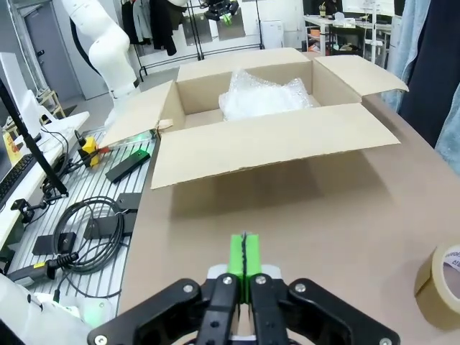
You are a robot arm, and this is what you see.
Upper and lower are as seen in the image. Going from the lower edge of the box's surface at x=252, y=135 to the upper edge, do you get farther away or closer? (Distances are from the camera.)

farther away

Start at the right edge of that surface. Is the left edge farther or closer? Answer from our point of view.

farther

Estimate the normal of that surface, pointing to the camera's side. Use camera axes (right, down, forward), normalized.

[-0.16, -0.74, -0.65]

